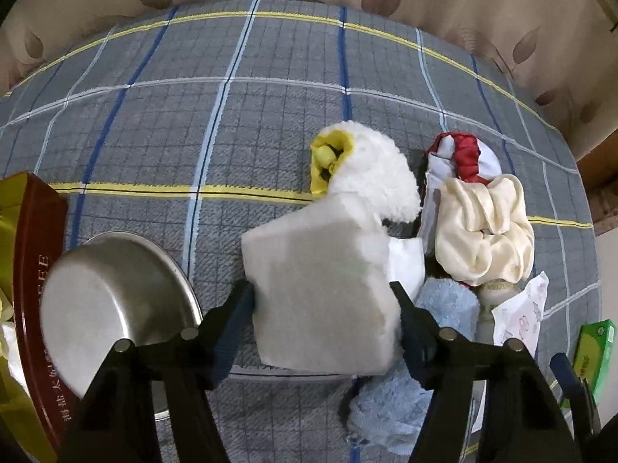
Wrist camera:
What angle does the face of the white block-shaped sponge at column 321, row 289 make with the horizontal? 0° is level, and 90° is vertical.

44 deg

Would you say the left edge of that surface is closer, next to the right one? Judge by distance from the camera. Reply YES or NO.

NO

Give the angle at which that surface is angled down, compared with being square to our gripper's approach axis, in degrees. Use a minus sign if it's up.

-19

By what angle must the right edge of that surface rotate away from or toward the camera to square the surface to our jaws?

turn it away from the camera by 31 deg

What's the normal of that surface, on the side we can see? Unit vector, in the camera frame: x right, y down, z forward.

x=-0.54, y=-0.01, z=-0.84

